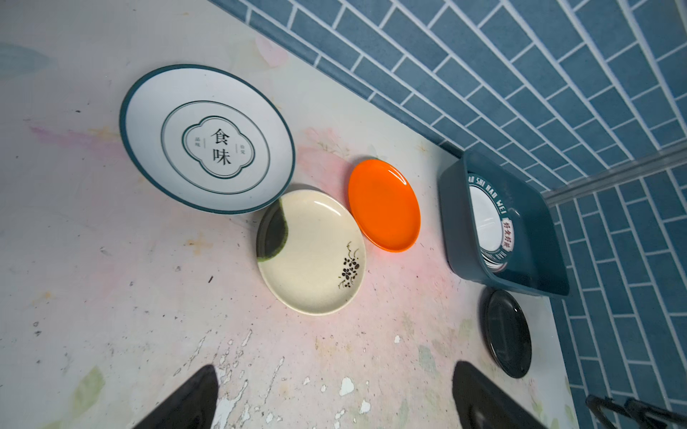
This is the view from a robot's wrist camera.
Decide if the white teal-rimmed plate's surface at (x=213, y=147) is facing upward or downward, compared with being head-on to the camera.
Upward
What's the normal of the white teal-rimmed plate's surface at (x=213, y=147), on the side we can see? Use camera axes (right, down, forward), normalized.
[0.52, -0.34, -0.78]
